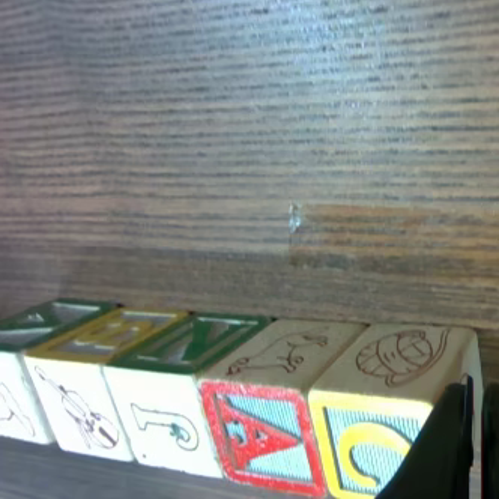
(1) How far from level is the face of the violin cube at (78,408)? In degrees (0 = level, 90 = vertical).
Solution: 1 degree
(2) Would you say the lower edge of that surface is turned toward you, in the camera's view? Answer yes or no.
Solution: no
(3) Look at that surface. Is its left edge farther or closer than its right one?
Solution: farther
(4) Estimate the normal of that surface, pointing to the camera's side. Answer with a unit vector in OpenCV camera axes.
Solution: [-0.62, 0.33, -0.71]
